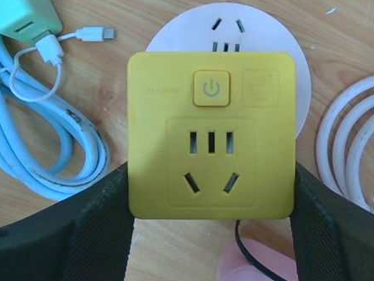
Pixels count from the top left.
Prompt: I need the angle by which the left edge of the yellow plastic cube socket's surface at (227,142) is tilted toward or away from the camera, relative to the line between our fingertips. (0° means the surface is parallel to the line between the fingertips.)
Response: 1 deg toward the camera.

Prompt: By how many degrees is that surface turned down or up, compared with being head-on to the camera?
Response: 6 deg down.

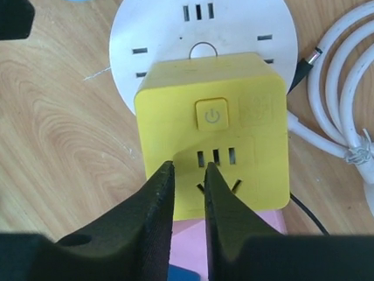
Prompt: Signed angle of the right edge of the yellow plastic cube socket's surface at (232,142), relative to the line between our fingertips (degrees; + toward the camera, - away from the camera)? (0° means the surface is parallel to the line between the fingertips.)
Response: -1

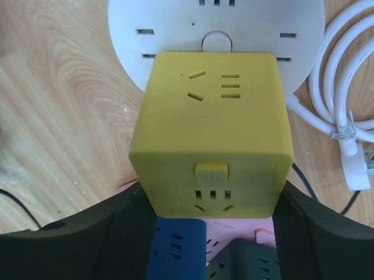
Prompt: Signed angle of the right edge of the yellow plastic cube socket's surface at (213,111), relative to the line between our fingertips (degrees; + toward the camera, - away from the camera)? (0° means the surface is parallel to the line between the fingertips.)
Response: -1

